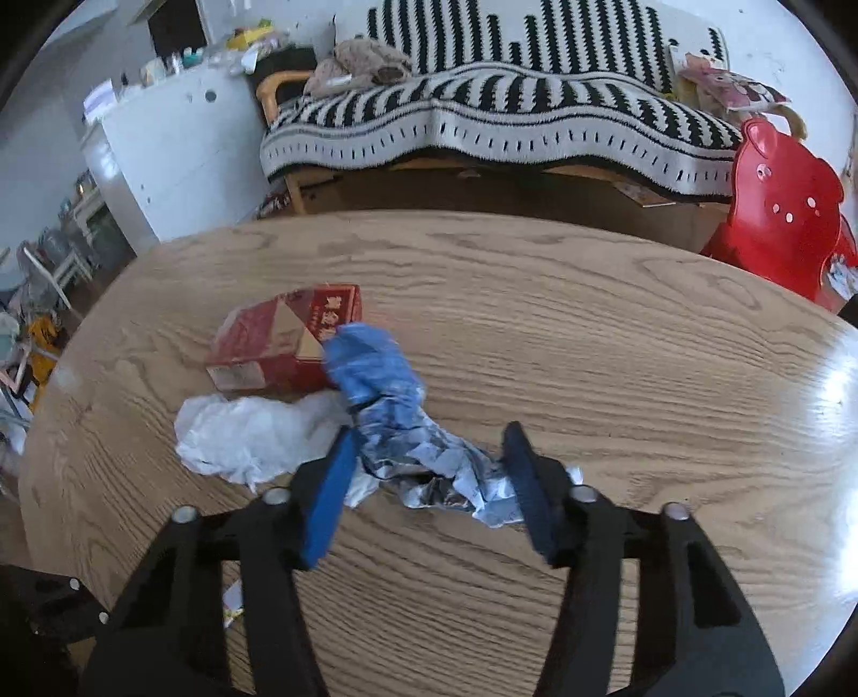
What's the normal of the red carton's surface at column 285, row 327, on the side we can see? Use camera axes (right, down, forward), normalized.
x=-0.14, y=-0.64, z=-0.76

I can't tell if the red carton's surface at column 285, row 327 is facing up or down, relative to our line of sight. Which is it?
Up.

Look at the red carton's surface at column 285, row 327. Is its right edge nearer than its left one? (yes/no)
Yes.

